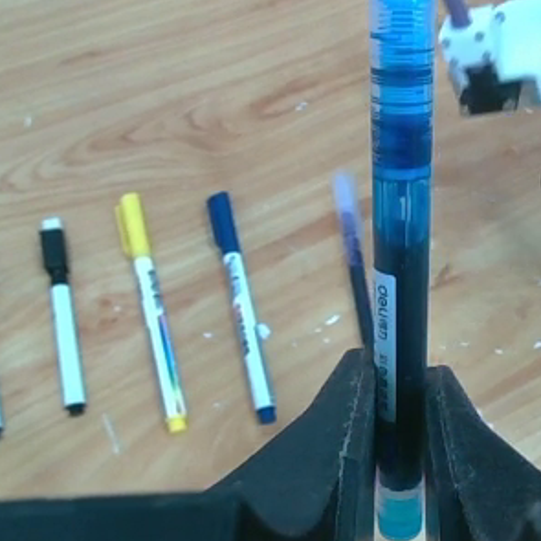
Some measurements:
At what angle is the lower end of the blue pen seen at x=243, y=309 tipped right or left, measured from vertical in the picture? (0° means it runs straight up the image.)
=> 13 degrees right.
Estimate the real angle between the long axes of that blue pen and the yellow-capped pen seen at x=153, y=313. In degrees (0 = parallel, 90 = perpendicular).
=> 3 degrees.
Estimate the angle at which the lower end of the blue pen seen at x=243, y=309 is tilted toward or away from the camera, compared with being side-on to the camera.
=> 22 degrees toward the camera.
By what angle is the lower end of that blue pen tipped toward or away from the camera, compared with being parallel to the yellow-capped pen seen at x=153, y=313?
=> 1 degree away from the camera.
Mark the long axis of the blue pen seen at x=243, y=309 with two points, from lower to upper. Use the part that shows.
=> x=269, y=423 and x=217, y=194
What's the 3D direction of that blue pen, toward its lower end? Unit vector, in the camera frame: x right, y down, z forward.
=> [0.21, 0.89, -0.41]
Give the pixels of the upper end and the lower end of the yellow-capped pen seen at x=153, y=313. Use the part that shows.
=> x=126, y=193 and x=181, y=431
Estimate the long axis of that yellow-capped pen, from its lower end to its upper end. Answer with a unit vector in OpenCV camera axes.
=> [-0.26, -0.87, 0.42]
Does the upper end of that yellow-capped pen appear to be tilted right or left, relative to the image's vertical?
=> Left.
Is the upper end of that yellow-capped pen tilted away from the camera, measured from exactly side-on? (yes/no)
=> Yes.
